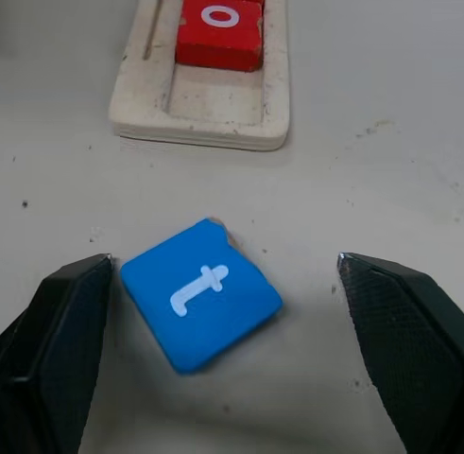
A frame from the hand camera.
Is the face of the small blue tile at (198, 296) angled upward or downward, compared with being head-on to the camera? Up.
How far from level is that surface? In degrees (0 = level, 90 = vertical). 2°.
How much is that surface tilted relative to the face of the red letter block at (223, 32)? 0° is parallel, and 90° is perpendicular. 3°.
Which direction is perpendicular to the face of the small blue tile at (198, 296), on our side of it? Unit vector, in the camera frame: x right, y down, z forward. x=0.11, y=-0.50, z=-0.86
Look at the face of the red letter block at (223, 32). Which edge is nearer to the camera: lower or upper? Lower.
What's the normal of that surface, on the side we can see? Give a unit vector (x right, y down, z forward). x=0.15, y=-0.47, z=-0.87
